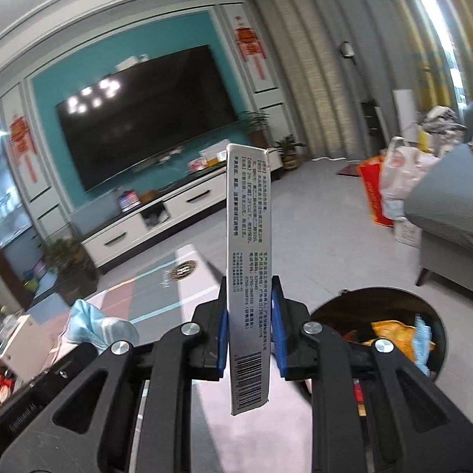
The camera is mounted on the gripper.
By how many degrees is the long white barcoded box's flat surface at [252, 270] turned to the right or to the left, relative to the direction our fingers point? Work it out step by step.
Normal (right, down, forward): (0.41, -0.02, -0.91)
Fingers: (0.07, -0.31, 0.95)
Result: right by 29 degrees

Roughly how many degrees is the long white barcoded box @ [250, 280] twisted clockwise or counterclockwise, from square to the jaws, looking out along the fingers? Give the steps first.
Ends: upper [250, 143]; lower [250, 414]
Axis, lower to upper (right, down, forward): (0.00, -1.00, 0.03)
Fingers: (0.07, -0.31, 0.95)
Result: 0 degrees

